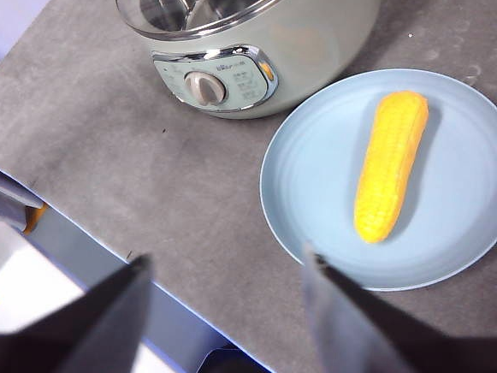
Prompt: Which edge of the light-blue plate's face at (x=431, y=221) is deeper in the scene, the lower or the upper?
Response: upper

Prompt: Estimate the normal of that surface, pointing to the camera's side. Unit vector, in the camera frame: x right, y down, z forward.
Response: [-0.38, -0.44, -0.82]

